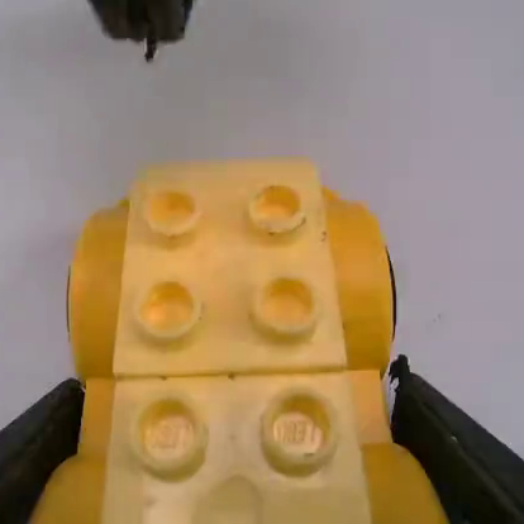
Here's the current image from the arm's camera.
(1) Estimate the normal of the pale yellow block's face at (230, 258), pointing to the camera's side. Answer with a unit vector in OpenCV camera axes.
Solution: (0.07, -0.38, -0.92)
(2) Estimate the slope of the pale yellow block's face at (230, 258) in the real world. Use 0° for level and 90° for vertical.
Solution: 7 degrees
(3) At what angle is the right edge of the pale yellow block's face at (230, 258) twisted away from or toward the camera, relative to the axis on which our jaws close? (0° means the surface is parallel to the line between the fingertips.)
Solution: Away by 2 degrees
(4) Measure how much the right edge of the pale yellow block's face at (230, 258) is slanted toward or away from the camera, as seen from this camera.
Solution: Away by 1 degree
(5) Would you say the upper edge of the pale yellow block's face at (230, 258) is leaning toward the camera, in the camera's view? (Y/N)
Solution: N
